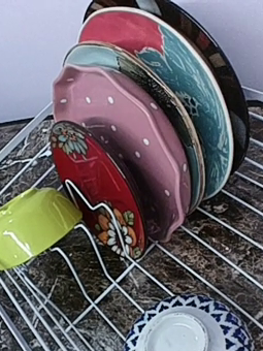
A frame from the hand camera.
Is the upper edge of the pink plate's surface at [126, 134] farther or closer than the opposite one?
Closer.
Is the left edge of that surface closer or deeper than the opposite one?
Deeper.
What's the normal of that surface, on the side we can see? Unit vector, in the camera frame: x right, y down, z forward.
(-0.75, 0.49, -0.45)
